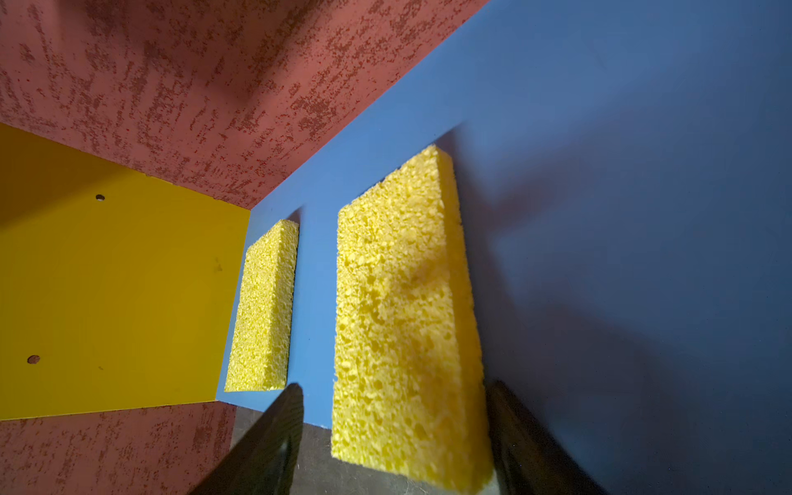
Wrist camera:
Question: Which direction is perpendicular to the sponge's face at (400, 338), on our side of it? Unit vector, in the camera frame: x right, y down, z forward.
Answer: (-0.65, -0.30, -0.70)

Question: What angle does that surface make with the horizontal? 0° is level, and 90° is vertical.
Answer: 4 degrees

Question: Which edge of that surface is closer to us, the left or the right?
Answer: The right edge

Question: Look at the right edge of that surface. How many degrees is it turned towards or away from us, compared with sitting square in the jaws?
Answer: Towards us by 42 degrees

